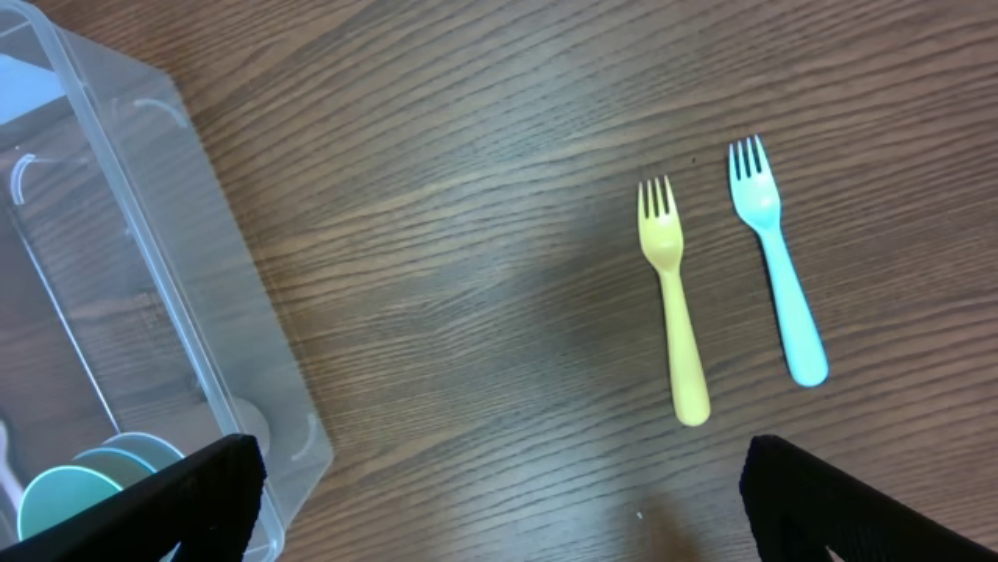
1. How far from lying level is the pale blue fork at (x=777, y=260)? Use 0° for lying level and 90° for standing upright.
0 degrees.
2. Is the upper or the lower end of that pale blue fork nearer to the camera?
The upper end.
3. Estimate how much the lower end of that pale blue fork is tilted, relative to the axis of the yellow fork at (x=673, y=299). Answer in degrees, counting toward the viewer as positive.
-3
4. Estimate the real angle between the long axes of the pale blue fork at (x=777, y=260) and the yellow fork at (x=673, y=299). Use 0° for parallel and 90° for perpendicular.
7 degrees.
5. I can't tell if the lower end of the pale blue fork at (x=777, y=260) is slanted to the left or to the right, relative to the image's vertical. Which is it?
To the right.
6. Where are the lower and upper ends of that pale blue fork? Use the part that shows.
(x=816, y=385) and (x=739, y=140)
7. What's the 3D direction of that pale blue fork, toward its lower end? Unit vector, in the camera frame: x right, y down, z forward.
x=0.35, y=0.93, z=0.10
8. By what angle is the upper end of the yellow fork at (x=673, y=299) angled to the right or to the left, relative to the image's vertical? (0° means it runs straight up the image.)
11 degrees to the left.
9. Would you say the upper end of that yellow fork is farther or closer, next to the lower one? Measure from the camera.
Closer.
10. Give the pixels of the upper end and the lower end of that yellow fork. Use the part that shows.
(x=650, y=180) and (x=697, y=425)
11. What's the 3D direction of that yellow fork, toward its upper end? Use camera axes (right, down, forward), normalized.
x=-0.22, y=-0.97, z=-0.11
